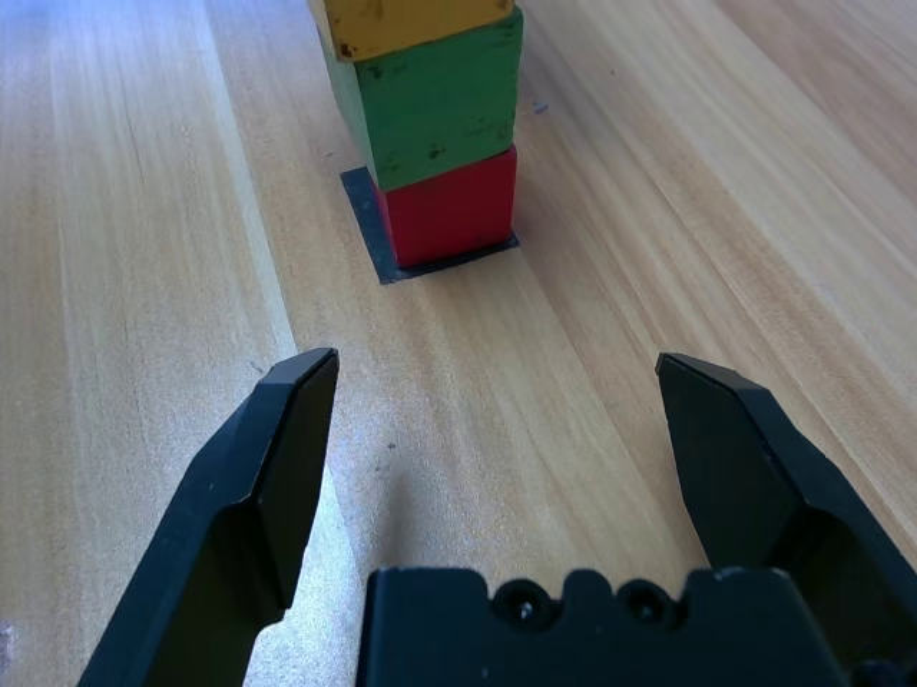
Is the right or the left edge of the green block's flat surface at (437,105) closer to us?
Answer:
left
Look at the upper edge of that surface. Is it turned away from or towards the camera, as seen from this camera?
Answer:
towards
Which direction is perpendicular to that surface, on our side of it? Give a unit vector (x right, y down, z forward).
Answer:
x=0.33, y=0.82, z=-0.46
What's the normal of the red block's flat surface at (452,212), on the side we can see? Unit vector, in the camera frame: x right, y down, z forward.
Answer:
x=0.29, y=0.82, z=-0.49
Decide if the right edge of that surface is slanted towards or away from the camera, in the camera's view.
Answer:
away
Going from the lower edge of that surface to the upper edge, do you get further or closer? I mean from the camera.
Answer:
closer
